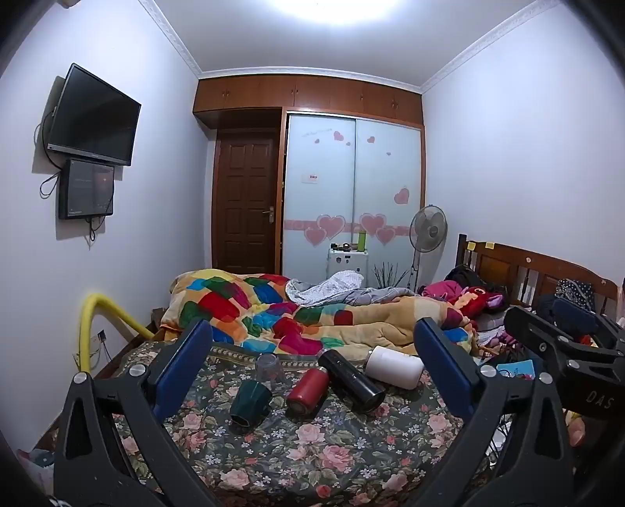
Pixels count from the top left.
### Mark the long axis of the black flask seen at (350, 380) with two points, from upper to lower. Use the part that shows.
(325, 350) and (376, 408)

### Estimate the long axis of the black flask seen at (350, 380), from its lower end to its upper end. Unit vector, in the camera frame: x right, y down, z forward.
x=-0.43, y=-0.27, z=0.86

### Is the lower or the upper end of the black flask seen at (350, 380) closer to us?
The lower end

